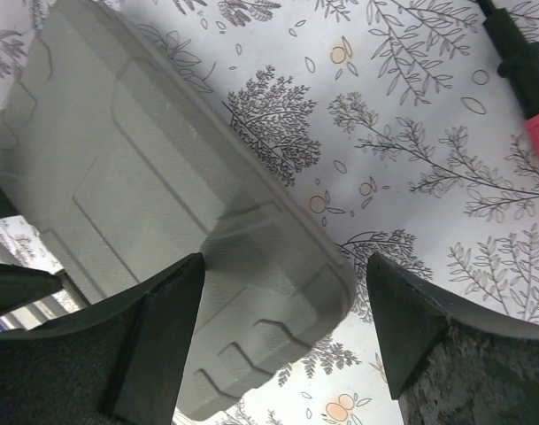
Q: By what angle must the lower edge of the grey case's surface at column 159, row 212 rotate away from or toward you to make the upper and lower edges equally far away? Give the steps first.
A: Normal (right, down, forward): (-0.40, 0.17, -0.90)
Result: turn it 13° toward me
